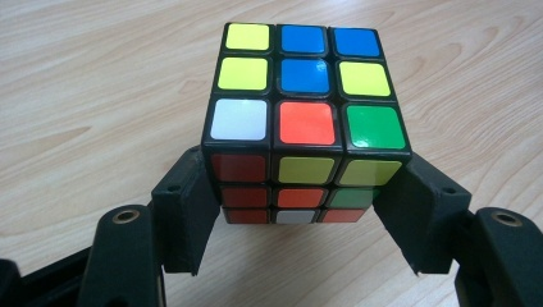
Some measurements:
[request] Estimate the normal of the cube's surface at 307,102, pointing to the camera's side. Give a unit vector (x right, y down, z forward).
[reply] (0.04, -0.47, -0.88)
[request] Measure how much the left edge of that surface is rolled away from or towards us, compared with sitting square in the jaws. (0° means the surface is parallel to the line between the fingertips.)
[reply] 2 degrees towards
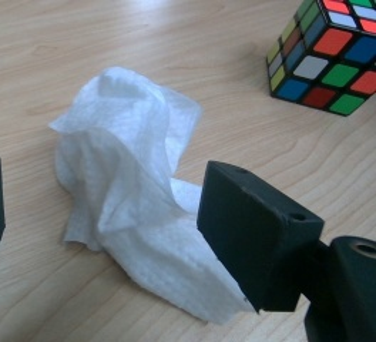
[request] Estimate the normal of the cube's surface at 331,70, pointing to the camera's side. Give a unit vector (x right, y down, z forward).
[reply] (-0.13, 0.76, -0.64)
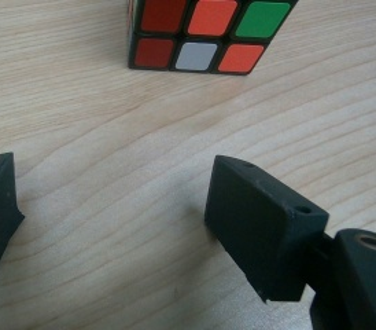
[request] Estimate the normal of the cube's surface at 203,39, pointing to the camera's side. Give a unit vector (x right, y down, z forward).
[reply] (0.11, 0.86, -0.50)
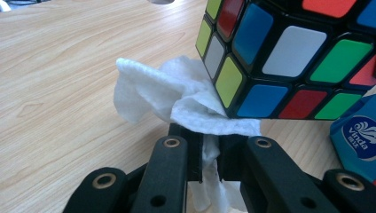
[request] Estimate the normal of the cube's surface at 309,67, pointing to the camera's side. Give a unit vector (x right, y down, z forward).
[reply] (0.16, 0.70, -0.70)
